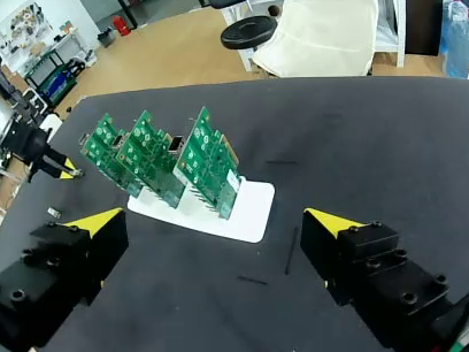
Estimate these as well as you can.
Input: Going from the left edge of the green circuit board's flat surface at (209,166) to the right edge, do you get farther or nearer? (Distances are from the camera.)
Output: Farther.
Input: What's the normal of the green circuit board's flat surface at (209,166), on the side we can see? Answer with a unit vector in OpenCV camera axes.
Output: x=0.89, y=0.13, z=-0.43
